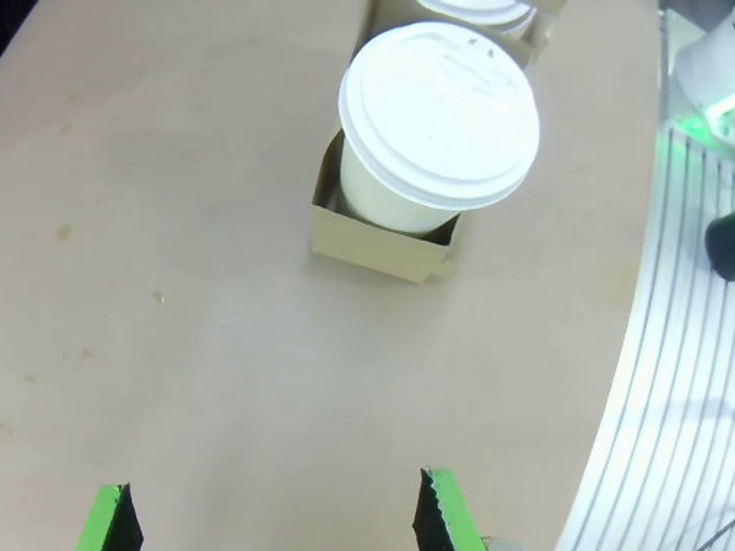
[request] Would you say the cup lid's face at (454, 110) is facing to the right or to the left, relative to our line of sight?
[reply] right
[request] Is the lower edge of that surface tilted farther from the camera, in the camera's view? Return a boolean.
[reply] false
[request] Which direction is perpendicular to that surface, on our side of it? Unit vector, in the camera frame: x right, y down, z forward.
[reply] [0.19, -0.10, -0.98]
